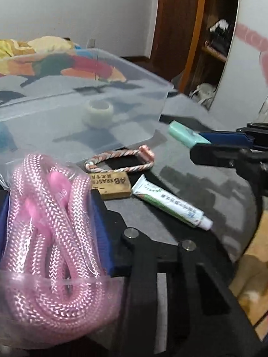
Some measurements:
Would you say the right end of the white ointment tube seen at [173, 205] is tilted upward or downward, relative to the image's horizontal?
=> down
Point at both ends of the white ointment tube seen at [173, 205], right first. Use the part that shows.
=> [211, 227] and [134, 183]
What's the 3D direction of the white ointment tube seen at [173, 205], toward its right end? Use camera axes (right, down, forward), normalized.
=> [0.87, 0.47, -0.13]
